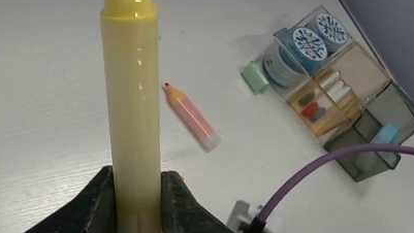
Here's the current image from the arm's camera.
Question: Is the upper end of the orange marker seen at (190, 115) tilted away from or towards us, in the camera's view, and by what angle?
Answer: 8° away.

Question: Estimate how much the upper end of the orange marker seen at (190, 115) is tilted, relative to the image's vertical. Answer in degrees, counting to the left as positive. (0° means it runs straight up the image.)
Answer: 40

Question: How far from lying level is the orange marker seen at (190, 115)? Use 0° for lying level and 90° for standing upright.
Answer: 1°.

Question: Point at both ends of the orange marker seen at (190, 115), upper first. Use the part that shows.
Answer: (164, 84) and (215, 146)

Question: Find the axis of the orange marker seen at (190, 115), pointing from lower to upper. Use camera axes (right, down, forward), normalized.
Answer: (-0.64, -0.76, 0.11)

